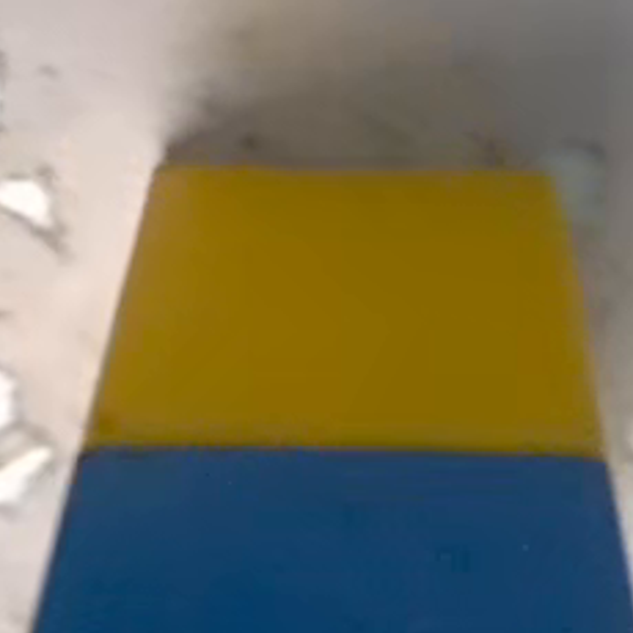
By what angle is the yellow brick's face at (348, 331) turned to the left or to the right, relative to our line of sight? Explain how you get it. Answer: Normal (right, down, forward): (-0.01, -0.89, -0.46)
Result: 0 degrees
